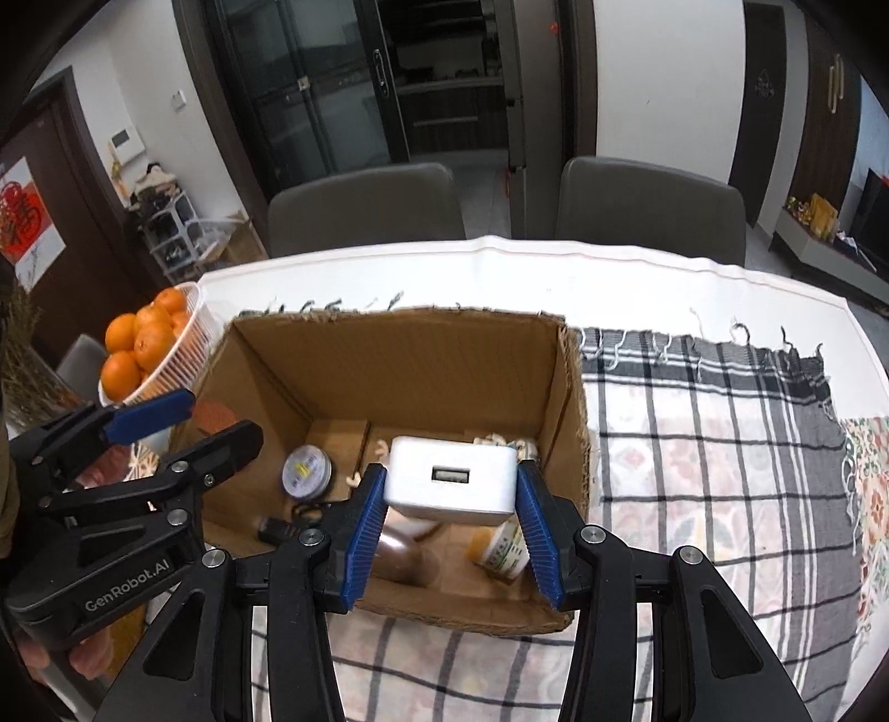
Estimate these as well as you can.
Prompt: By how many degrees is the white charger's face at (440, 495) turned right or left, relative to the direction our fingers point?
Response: 0 deg

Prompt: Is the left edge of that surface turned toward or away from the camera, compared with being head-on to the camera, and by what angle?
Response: 2 deg away

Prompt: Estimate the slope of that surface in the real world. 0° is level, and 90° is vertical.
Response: 15 deg

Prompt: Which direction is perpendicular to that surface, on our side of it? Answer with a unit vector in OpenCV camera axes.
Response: x=-0.02, y=-0.44, z=-0.90

